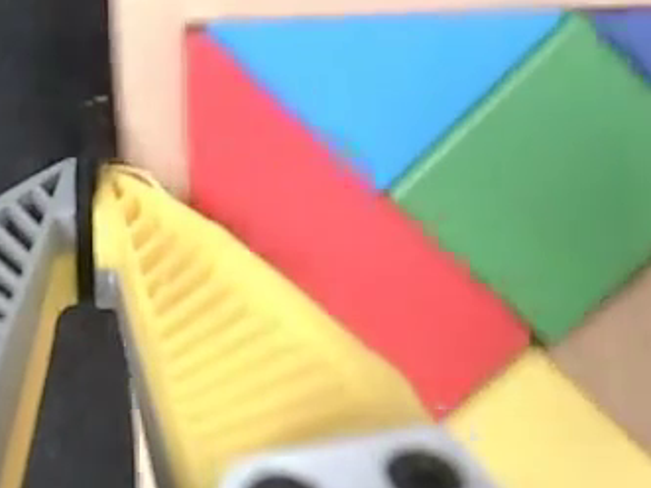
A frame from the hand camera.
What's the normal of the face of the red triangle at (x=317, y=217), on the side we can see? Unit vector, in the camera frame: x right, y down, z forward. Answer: x=0.19, y=0.40, z=-0.89
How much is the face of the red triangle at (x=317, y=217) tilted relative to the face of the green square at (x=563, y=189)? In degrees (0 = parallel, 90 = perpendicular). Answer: 3°.
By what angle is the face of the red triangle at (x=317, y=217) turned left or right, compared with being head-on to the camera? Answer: 12° right.
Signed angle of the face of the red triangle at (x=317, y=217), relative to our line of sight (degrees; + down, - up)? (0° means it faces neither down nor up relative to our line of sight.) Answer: 23
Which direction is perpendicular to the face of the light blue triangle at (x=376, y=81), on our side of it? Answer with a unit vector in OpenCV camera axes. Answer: x=0.19, y=0.42, z=-0.89
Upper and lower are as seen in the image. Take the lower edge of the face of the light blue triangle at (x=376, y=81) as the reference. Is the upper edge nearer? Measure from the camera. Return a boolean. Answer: True
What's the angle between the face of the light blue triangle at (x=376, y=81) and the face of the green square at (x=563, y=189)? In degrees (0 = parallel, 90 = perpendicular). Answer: 2°.
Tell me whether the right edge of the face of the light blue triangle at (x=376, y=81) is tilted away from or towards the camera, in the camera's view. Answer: Away.
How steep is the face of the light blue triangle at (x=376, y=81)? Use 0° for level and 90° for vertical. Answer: 2°.
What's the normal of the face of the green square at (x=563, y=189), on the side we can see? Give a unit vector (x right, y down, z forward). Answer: x=0.21, y=0.45, z=-0.87
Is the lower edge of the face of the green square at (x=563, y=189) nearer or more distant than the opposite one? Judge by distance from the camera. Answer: More distant.
